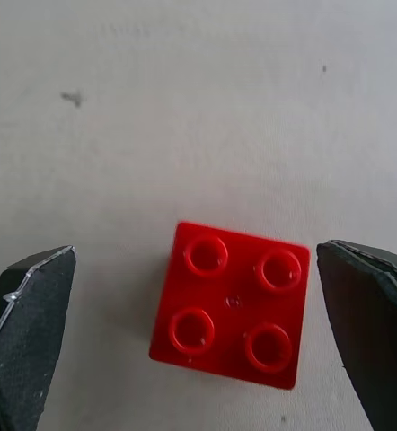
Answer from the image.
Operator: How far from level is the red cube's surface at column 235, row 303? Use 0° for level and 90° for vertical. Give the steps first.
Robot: Normal (right, down, forward): (-0.01, -0.28, -0.96)
Up: (0.07, -0.31, -0.95)
Result: 5°
